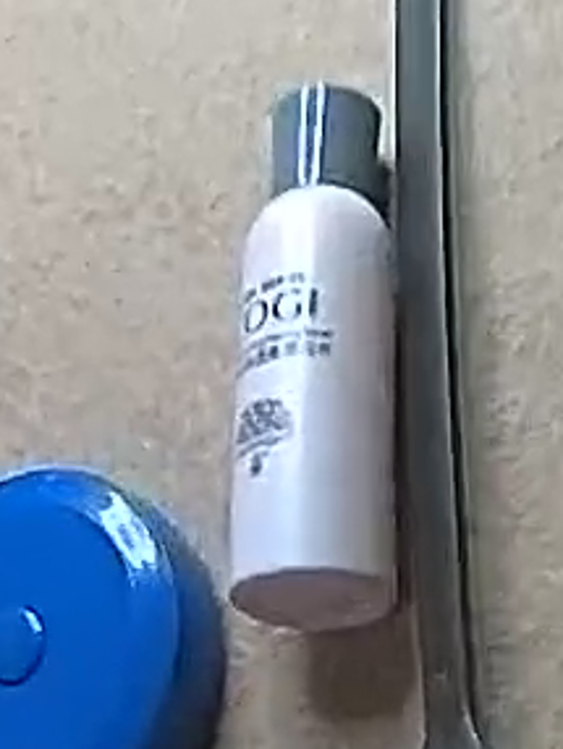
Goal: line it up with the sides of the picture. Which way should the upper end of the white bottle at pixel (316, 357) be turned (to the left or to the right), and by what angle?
turn it to the left by 4 deg
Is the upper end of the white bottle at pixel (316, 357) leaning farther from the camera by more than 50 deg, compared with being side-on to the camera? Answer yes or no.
no
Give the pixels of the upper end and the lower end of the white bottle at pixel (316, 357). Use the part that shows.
(340, 83) and (301, 632)
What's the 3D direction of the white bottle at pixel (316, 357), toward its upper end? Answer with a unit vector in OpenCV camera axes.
(0.07, -0.86, 0.50)
